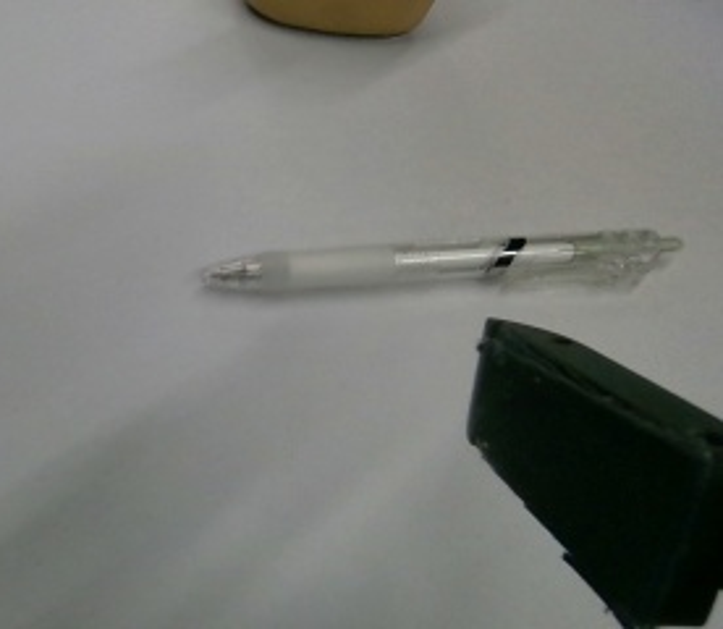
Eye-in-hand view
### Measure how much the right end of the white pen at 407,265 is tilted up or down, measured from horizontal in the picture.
3 degrees up

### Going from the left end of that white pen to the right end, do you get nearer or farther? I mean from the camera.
Farther

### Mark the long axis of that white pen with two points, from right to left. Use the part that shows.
679,252 and 203,275

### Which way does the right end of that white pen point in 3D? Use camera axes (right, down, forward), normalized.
[0.90, -0.06, 0.43]

